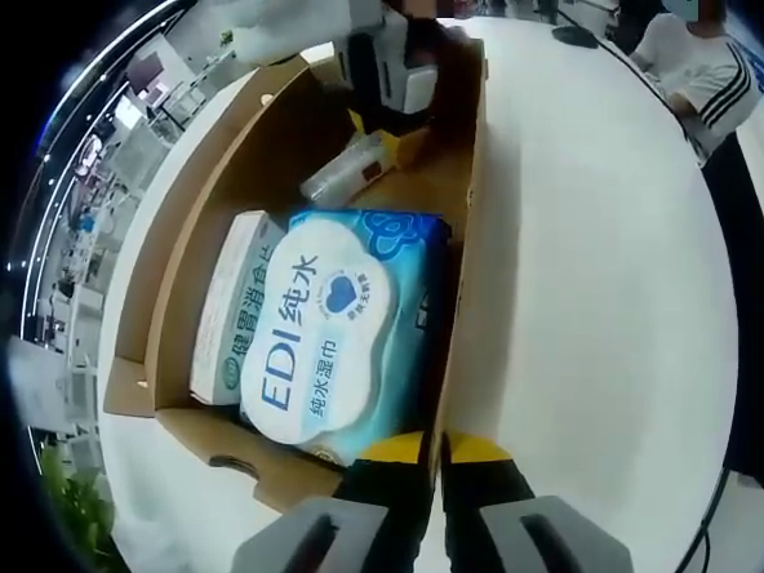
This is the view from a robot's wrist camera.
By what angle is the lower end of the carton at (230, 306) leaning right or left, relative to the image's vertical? left by 15°
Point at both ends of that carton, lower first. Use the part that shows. (211, 405) and (264, 212)
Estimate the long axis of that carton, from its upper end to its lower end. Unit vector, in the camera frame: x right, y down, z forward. x=-0.23, y=0.93, z=-0.27
